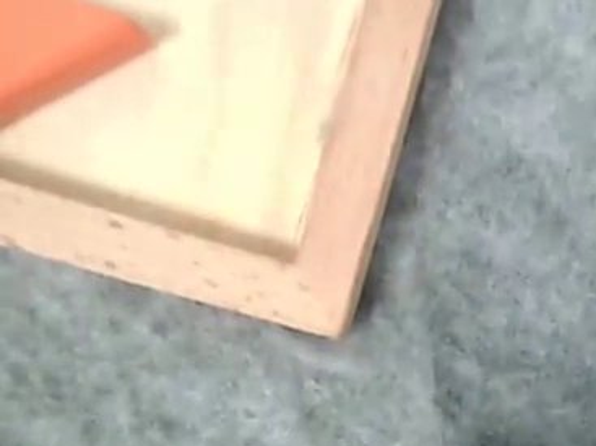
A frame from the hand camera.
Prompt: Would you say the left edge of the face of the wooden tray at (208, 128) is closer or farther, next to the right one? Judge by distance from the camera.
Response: Farther

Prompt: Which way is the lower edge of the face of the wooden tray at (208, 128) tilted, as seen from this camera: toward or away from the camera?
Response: Toward the camera

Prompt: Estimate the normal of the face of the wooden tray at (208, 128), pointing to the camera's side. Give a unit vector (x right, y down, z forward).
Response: [-0.15, -0.20, -0.97]

